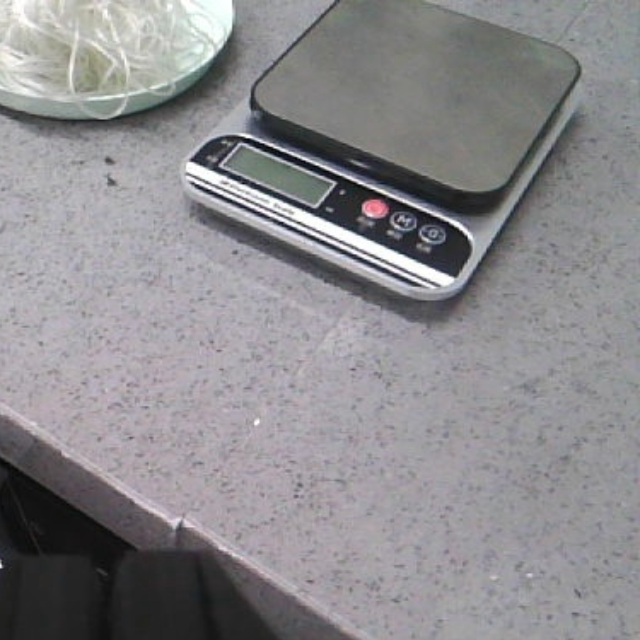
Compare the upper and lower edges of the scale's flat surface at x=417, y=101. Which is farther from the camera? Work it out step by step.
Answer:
Normal (right, down, forward): [0.20, -0.64, -0.74]
Result: upper
